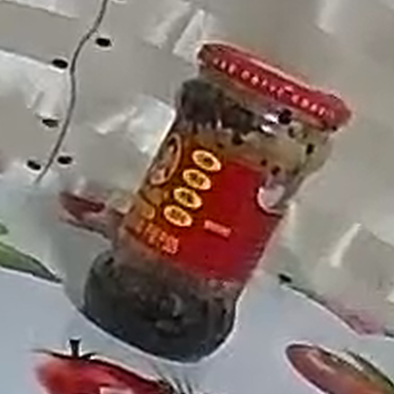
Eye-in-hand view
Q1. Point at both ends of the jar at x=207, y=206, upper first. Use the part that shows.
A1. x=281, y=69 and x=135, y=347

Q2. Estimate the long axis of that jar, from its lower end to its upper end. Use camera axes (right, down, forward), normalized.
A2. (0.43, -0.88, -0.20)

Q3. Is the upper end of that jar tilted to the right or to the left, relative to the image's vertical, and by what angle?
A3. to the right by 28°

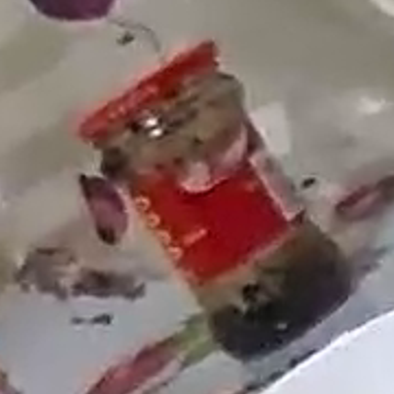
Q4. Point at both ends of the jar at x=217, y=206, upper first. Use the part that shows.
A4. x=141, y=73 and x=296, y=340

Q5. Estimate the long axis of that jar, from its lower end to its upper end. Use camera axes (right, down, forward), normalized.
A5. (-0.52, -0.85, -0.13)

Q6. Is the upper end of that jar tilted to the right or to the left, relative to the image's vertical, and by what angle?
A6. to the left by 30°

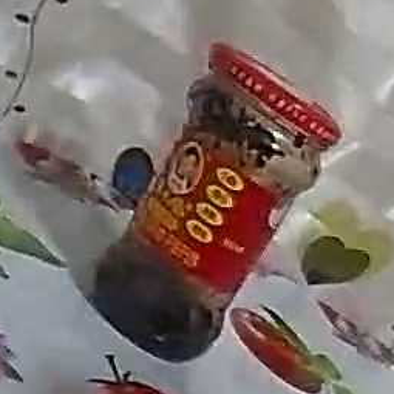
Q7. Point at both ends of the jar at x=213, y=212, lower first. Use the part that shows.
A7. x=133, y=343 and x=286, y=79

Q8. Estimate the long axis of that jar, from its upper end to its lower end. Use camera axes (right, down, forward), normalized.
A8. (-0.52, 0.82, 0.22)

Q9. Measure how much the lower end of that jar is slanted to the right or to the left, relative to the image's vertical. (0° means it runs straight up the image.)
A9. to the left by 30°

